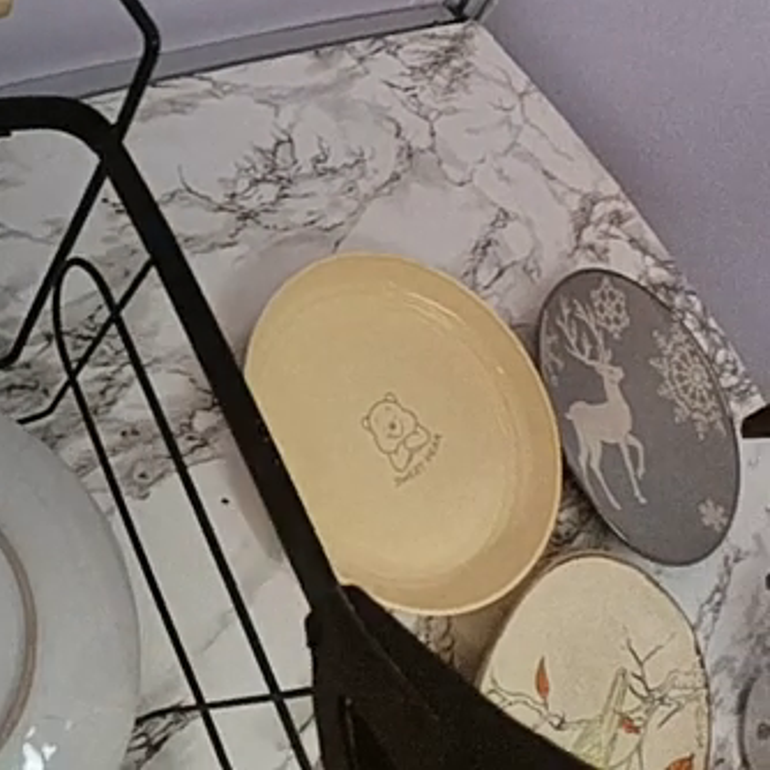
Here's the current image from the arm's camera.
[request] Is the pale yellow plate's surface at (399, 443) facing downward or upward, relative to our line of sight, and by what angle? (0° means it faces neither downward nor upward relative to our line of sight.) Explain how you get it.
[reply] Normal (right, down, forward): (0.53, -0.40, -0.75)
Result: Upward by 23°.
